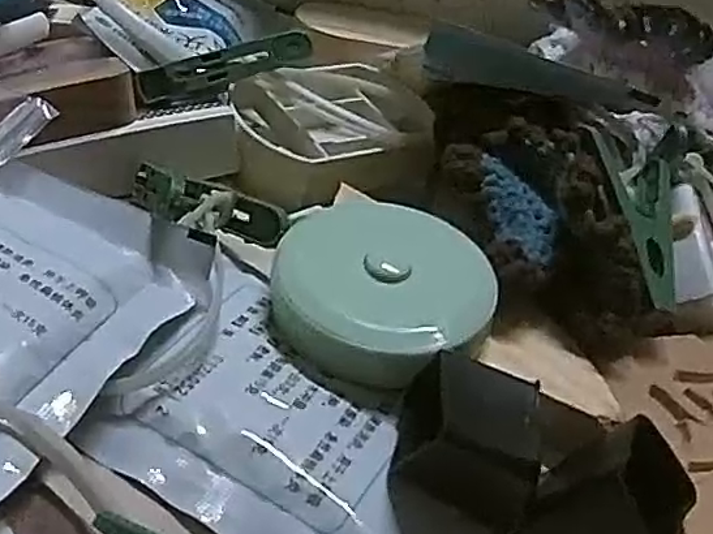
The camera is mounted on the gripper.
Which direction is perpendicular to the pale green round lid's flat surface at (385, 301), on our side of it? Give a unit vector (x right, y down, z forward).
(0.12, -0.72, -0.68)

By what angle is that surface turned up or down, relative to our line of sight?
up by 45 degrees

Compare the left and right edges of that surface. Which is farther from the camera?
the right edge

